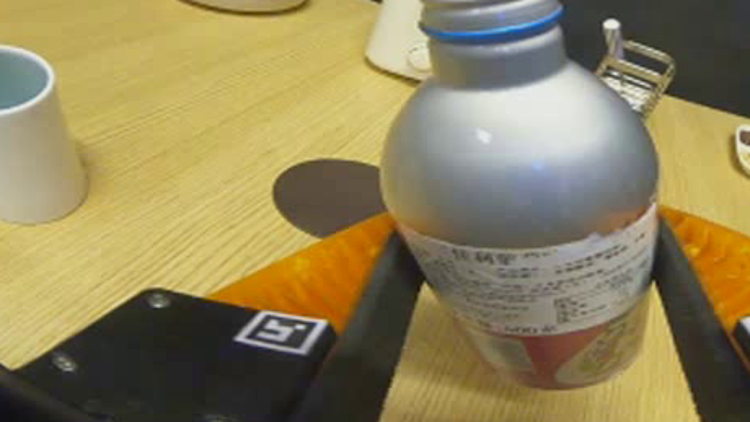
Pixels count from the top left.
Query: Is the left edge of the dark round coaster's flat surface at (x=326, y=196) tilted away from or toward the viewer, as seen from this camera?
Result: Toward.
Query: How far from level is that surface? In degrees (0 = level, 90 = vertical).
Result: 1 deg.
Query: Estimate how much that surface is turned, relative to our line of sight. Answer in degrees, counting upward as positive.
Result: 45
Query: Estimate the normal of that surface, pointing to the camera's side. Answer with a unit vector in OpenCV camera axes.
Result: [0.18, -0.68, -0.71]
